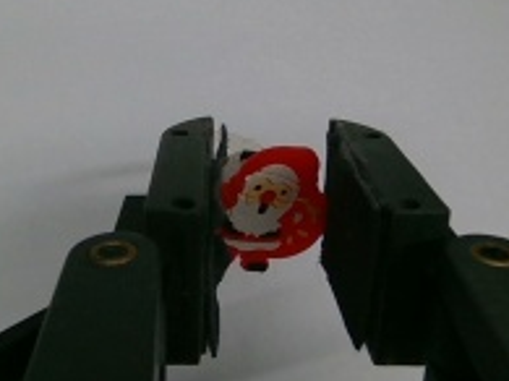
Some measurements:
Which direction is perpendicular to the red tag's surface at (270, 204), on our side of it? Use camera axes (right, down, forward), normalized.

x=0.18, y=0.25, z=-0.95

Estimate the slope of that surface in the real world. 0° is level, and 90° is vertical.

42 degrees

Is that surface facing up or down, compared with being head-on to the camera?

down

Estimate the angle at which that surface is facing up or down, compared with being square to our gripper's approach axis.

6 degrees up

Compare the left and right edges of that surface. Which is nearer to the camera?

left

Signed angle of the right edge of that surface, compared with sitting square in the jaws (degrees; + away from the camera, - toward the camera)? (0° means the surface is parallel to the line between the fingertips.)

8

